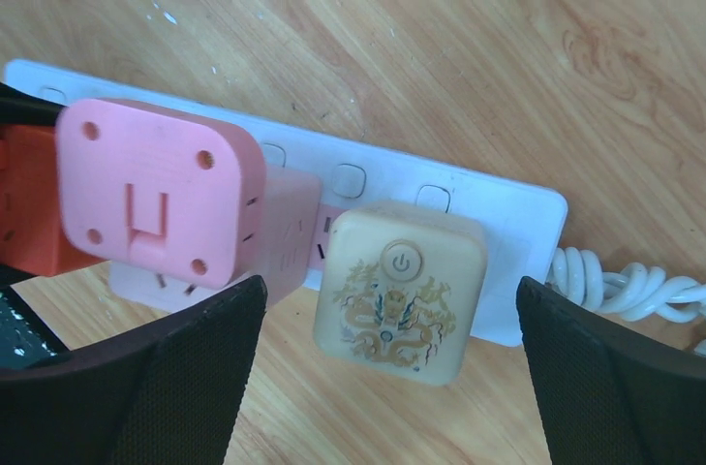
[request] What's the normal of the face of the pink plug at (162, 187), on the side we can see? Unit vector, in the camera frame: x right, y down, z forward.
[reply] x=-0.31, y=0.28, z=-0.91
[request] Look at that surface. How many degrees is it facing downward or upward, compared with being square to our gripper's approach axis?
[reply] 34° up
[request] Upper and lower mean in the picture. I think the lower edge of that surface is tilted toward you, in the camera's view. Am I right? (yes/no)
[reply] no
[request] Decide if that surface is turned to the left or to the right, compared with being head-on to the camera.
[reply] left
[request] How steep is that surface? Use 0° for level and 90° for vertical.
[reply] 7°
